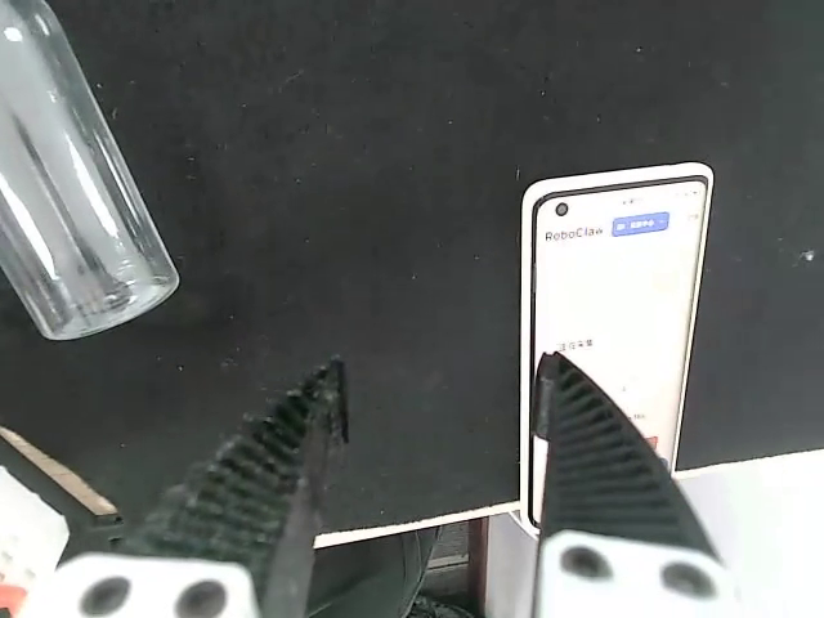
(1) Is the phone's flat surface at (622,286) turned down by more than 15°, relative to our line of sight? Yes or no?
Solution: yes
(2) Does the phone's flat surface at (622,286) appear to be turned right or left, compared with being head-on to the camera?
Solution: right
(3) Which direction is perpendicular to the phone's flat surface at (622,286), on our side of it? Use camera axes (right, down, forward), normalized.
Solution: (0.15, 0.41, -0.90)
